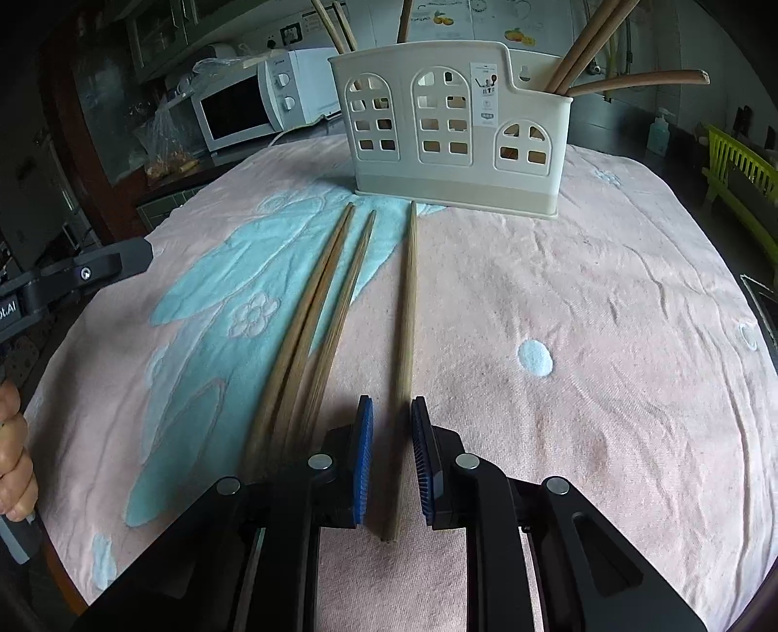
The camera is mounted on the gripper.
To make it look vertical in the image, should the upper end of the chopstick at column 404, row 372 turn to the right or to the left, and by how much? turn it 4 degrees left
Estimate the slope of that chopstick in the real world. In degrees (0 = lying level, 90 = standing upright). 1 degree
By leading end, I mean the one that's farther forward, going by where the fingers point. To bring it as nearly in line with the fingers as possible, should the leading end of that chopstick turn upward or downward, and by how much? turn it 38 degrees down
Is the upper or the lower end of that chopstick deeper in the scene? upper
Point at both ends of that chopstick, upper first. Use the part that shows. column 413, row 200 and column 390, row 541
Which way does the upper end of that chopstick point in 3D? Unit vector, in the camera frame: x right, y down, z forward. [0.08, -0.76, 0.64]
